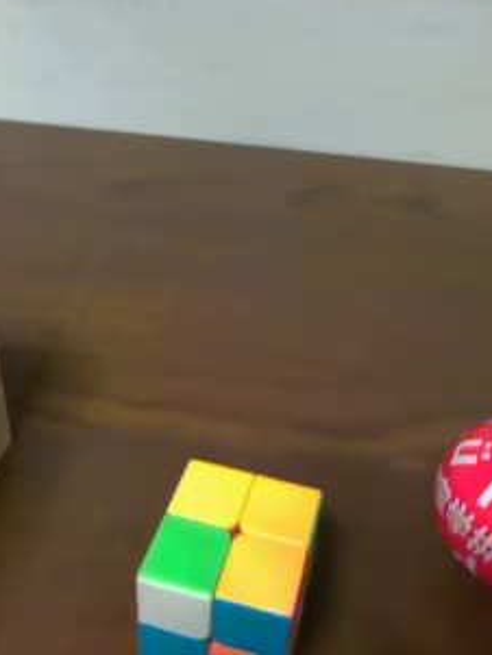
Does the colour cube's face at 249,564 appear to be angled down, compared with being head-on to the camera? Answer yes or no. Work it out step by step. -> Normal (right, down, forward): x=0.04, y=-0.80, z=-0.59
Result: no
